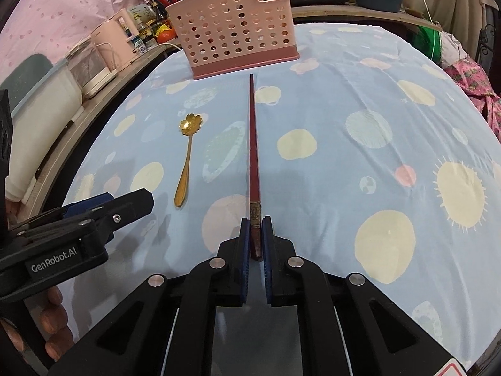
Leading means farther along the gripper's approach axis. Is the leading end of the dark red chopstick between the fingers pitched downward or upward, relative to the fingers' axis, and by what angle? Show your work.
Ends: upper column 251, row 74; lower column 256, row 260
Axis, lower to upper (right, down, forward): [-0.01, -0.83, 0.56]
Fingers: [0.03, -0.32, 0.95]
Result: Upward by 38°
